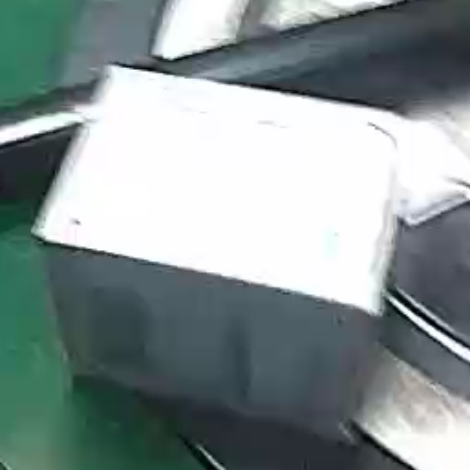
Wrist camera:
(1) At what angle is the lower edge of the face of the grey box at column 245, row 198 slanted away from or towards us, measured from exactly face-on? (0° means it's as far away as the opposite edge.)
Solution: 41° towards.
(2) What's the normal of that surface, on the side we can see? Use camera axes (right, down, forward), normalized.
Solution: (-0.03, -0.63, -0.77)
